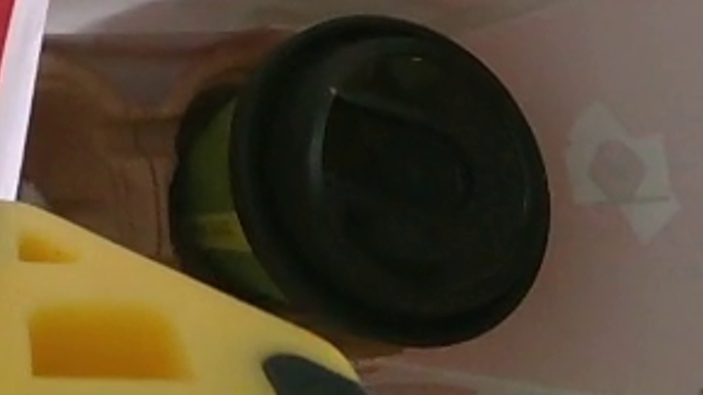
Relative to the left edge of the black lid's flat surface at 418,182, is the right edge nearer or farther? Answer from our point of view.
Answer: farther
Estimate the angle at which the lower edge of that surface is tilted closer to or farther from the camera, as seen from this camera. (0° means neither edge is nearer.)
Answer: 6 degrees closer to the camera
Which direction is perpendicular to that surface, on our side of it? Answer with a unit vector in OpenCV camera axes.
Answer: x=0.46, y=-0.08, z=-0.88
